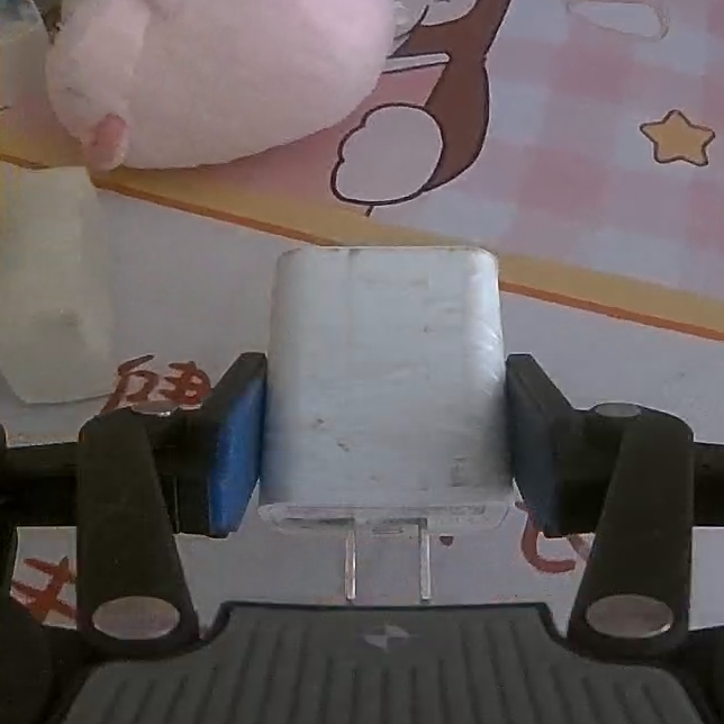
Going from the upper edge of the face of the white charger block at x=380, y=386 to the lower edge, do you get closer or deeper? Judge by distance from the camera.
closer
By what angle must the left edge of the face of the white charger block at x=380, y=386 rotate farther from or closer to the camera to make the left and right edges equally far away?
turn it closer to the camera by 1°
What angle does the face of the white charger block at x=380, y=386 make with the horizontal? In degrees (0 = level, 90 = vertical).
11°
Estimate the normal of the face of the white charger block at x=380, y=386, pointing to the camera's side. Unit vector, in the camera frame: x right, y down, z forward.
(-0.03, -0.31, -0.95)
